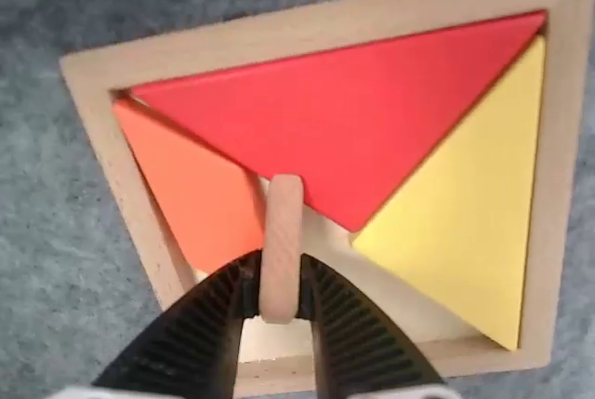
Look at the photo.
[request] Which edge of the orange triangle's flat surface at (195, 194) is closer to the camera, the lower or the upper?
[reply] Upper
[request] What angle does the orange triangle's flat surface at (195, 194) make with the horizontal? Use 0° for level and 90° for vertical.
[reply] 2°
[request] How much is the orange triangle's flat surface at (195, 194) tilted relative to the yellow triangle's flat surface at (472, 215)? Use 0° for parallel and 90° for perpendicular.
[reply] 2°
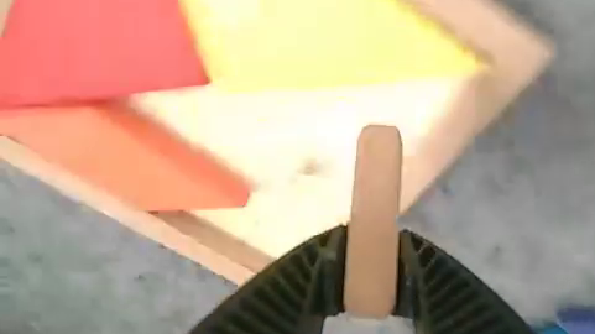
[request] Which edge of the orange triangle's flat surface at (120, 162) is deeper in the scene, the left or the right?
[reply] Left
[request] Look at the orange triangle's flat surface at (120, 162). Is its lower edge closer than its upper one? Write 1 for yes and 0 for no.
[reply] 0
